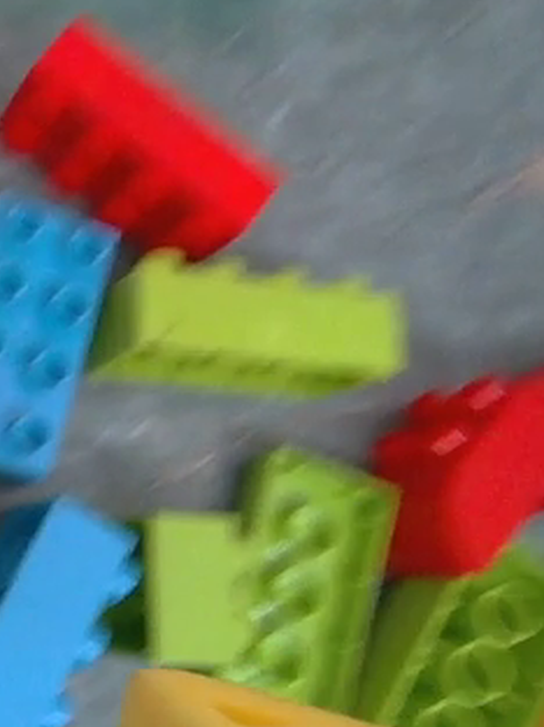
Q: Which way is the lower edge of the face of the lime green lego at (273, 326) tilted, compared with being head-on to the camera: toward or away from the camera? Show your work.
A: Normal (right, down, forward): x=0.54, y=-0.22, z=-0.81
Result: toward
